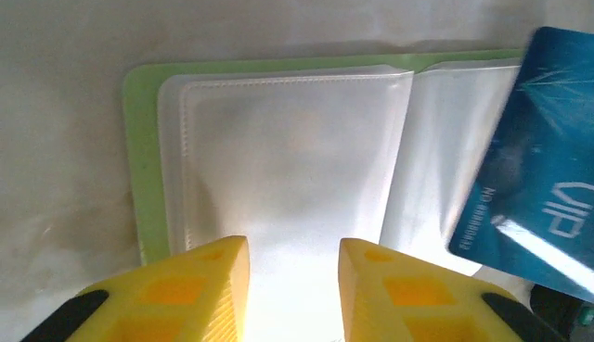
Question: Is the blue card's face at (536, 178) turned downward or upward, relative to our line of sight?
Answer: Down.

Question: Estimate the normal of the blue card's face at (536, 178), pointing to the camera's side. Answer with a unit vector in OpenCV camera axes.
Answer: (-0.35, 0.41, -0.84)

